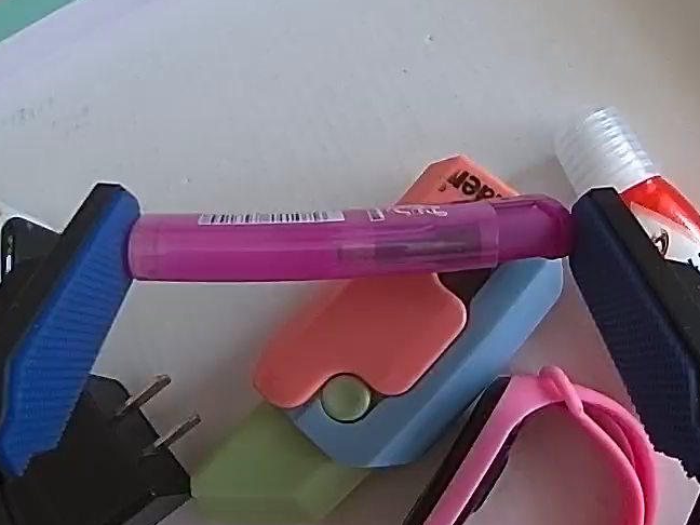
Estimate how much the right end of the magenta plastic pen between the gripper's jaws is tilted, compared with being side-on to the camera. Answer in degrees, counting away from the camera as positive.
6
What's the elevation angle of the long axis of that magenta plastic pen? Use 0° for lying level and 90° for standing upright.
17 deg
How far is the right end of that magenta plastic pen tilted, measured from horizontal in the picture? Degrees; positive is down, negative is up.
-4
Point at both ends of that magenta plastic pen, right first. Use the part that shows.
column 570, row 223 and column 128, row 251
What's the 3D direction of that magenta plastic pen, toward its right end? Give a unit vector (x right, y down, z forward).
(0.99, -0.07, 0.10)
